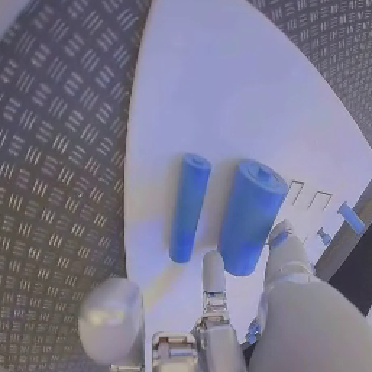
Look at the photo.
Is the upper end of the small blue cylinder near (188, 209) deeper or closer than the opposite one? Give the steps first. Ends: upper (199, 156); lower (178, 263)
Axis, lower to upper (right, down, forward): (0.21, -0.89, -0.41)
Result: Closer
